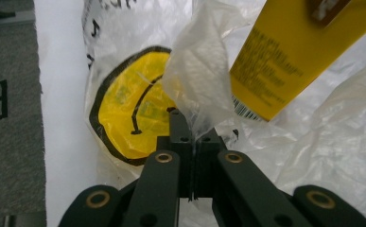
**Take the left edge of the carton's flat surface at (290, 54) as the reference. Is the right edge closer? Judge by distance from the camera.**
yes

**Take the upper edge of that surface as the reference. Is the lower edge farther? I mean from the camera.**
yes

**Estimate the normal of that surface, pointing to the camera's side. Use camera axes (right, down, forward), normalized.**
(-0.70, 0.54, -0.47)

